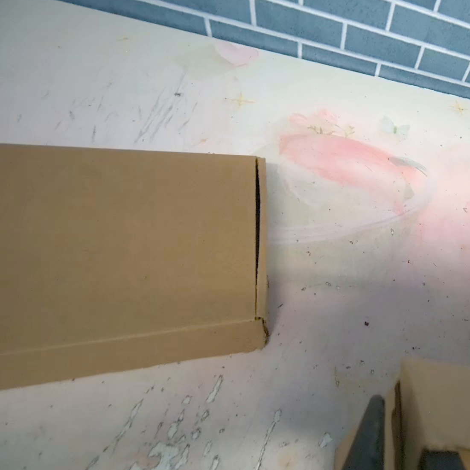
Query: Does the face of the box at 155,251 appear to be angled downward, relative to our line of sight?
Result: no
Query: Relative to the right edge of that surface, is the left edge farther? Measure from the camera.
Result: yes
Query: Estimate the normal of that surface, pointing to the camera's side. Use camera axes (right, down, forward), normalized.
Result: [-0.14, -0.54, -0.83]
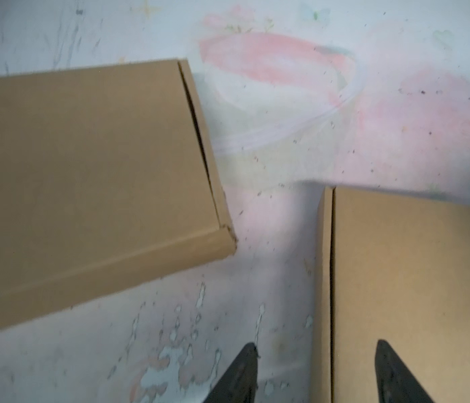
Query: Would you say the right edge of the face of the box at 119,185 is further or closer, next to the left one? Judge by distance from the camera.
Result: closer
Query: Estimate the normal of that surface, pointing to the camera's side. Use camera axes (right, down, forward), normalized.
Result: [-0.13, -0.40, -0.91]
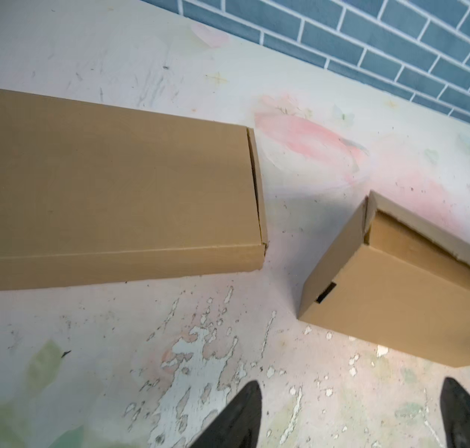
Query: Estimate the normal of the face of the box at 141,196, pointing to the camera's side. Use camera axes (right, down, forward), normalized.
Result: [0.05, -0.51, -0.86]
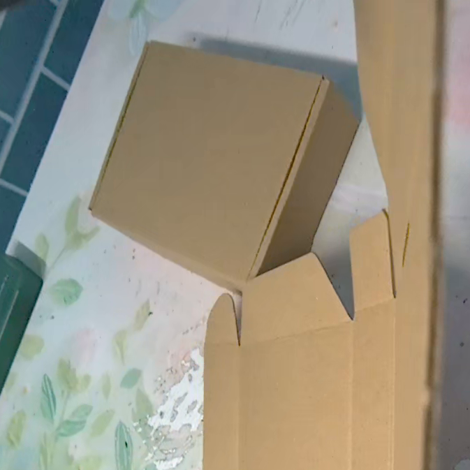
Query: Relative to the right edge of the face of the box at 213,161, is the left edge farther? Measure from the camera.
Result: yes
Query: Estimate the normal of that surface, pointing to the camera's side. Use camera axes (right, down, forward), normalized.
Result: [-0.67, -0.36, -0.65]
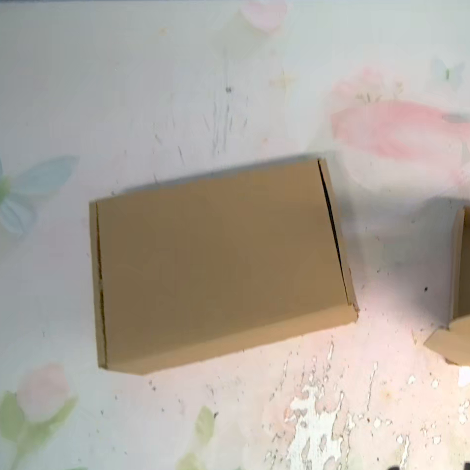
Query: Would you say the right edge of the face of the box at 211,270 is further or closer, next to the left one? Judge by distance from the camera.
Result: closer
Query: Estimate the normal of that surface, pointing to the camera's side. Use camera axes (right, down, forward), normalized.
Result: [-0.38, -0.36, -0.85]
